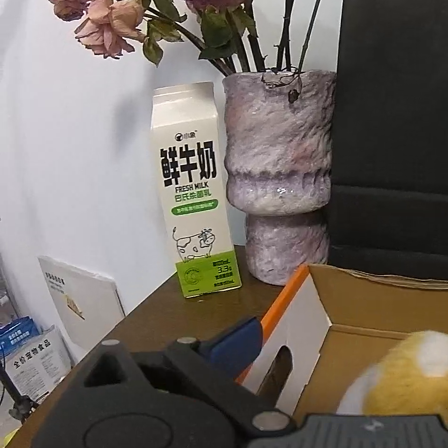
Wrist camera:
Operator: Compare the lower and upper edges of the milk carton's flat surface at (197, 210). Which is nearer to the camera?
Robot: Upper.
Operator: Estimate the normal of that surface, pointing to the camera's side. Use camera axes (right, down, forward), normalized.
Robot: (0.08, 0.34, -0.94)
